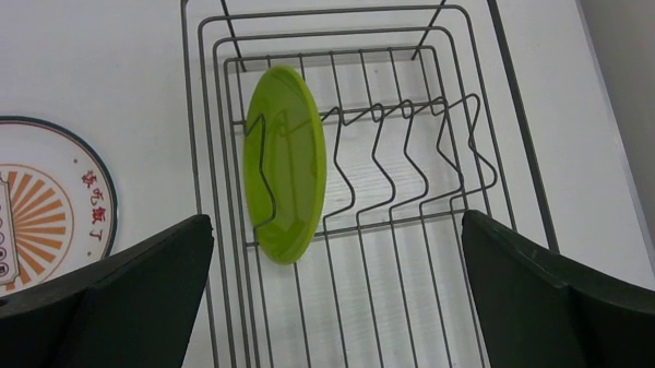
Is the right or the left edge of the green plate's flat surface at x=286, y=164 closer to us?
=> the right edge
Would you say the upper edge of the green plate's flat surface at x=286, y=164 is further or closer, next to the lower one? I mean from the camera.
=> closer
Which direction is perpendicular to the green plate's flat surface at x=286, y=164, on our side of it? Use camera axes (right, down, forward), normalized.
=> x=-0.87, y=0.10, z=-0.49
